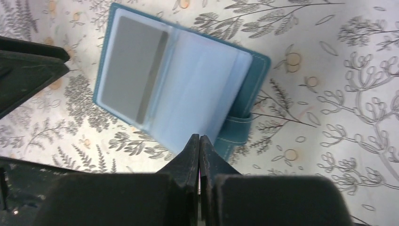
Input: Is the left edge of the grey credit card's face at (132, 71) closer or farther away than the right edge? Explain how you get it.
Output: Normal (right, down, forward): [-0.42, 0.13, -0.90]
Result: farther away
